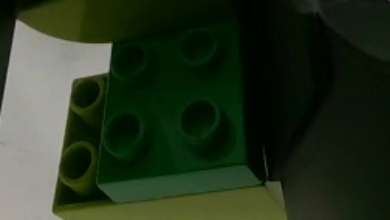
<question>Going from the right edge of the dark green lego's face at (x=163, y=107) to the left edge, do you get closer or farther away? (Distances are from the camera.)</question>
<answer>farther away</answer>
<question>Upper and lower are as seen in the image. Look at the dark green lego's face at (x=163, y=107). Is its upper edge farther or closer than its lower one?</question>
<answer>farther</answer>
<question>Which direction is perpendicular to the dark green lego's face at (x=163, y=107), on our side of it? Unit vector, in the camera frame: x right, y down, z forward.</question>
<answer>x=-0.37, y=-0.39, z=-0.84</answer>
